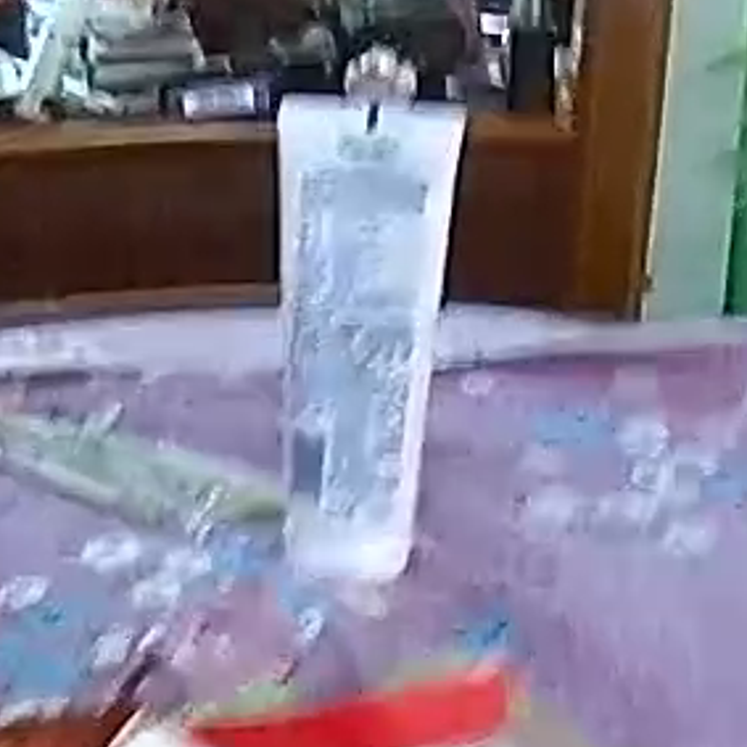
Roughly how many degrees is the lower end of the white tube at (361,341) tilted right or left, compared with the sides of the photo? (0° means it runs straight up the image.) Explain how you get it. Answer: Ends: lower (343,585); upper (382,100)
Result: 5 degrees left
